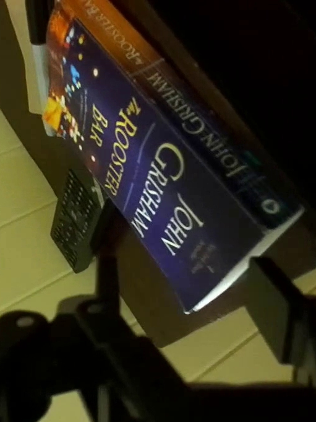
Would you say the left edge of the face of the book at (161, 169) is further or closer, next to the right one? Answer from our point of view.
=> Further.
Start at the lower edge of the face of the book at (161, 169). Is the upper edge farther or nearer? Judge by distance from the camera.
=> Nearer.
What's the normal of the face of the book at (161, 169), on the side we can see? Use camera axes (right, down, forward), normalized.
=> (-0.76, 0.34, -0.55)
